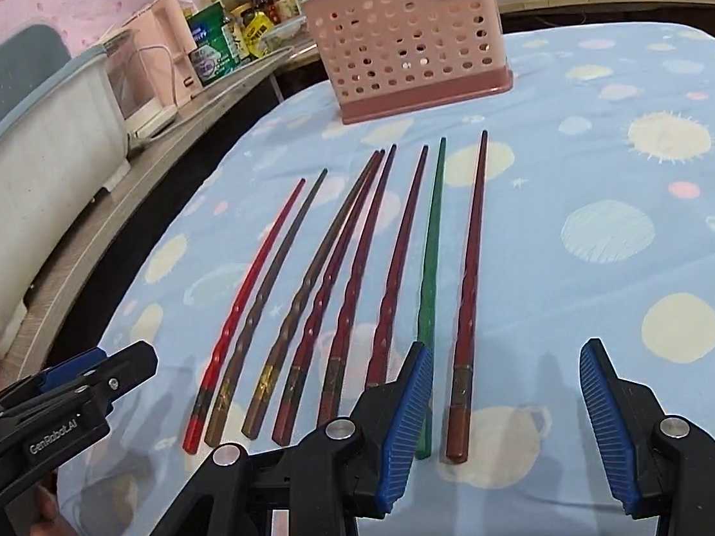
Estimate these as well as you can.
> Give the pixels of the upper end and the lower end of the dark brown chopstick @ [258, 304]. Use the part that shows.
[326, 169] and [210, 446]
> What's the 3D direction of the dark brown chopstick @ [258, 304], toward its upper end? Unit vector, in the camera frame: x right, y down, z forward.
(0.24, -0.73, 0.64)
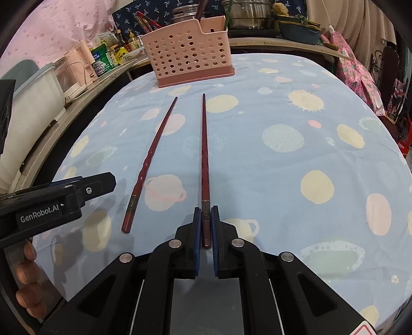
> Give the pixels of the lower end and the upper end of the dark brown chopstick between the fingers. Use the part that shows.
[206, 249] and [203, 93]
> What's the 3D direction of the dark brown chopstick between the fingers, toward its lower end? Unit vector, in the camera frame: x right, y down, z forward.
(0.02, 0.77, -0.64)
